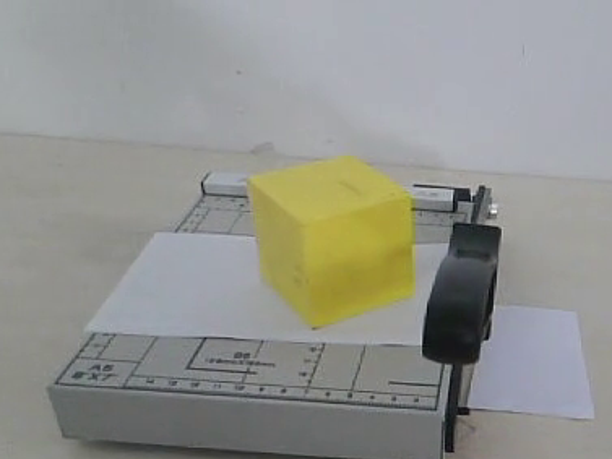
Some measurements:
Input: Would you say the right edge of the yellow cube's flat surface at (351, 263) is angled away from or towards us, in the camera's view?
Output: away from us
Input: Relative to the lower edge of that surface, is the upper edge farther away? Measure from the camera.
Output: no
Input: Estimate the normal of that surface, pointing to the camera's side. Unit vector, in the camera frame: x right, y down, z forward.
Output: [0.45, 0.39, -0.80]
